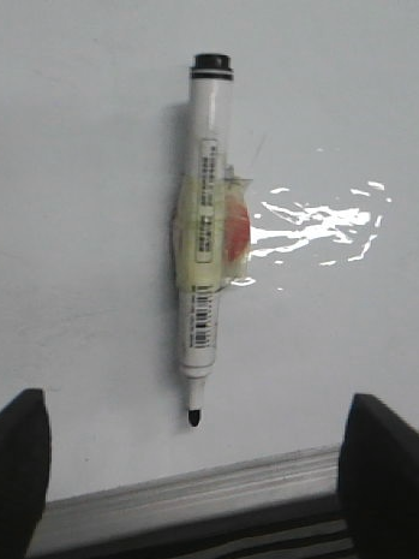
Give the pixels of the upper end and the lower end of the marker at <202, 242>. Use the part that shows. <212, 54> and <191, 426>
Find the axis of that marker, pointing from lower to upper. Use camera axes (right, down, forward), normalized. (0.06, -0.98, -0.19)
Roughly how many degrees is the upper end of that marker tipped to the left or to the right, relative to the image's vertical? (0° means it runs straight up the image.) to the right by 3°
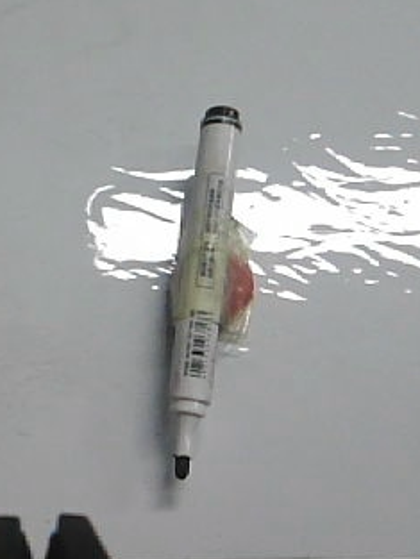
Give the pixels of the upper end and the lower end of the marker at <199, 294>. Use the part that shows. <218, 105> and <182, 478>
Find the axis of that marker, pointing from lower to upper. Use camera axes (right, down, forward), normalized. (0.08, -0.92, 0.38)
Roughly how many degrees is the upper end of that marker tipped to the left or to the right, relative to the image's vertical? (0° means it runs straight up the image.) to the right by 5°
